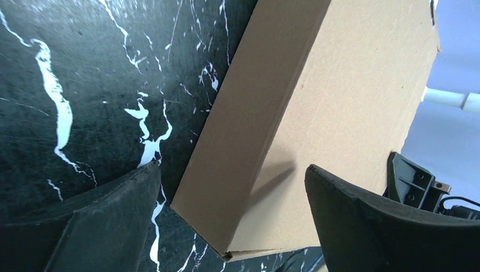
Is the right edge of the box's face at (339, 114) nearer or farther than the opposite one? farther
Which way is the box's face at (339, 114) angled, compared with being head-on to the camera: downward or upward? downward
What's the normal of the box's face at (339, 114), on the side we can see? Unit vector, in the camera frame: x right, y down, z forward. [0.67, 0.25, -0.70]
